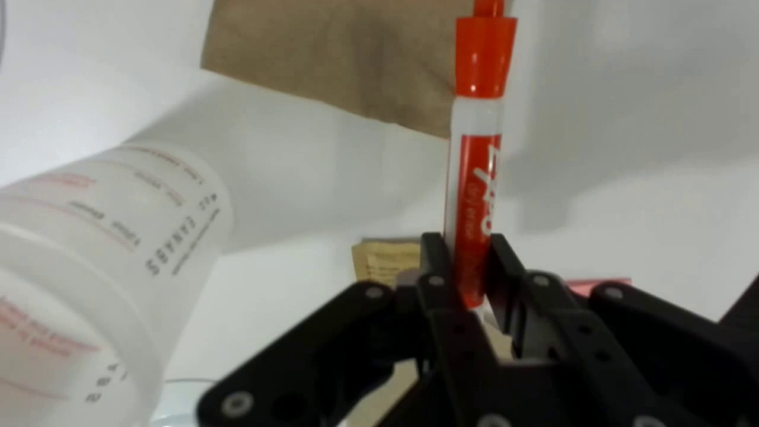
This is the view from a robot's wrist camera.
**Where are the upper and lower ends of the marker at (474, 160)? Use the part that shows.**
(488, 0) and (462, 307)

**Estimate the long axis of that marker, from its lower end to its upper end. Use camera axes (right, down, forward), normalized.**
[0.00, -0.93, -0.36]

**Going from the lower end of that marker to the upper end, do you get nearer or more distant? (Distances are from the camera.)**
Nearer

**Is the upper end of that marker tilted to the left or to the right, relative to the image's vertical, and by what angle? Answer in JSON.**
{"direction": "right", "degrees": 5}

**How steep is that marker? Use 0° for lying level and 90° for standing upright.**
6°

